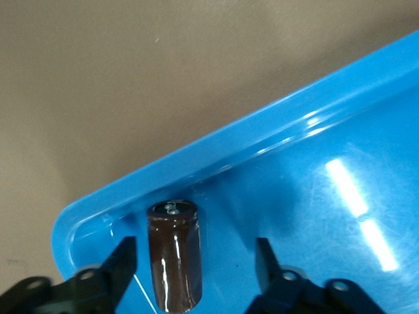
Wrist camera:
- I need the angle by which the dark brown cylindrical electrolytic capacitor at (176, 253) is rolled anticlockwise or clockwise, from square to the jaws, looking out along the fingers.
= 0 degrees
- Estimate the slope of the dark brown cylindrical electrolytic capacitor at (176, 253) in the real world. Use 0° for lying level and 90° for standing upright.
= 2 degrees
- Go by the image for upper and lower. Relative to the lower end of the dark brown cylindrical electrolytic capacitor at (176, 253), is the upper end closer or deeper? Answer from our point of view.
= closer
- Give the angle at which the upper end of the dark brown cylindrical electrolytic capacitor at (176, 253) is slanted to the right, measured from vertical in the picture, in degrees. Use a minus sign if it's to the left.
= -3
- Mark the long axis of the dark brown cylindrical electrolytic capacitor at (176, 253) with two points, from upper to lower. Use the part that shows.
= (173, 200) and (179, 313)
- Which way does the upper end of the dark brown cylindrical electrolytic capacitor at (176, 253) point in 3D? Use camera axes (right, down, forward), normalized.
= (-0.02, -0.99, -0.15)
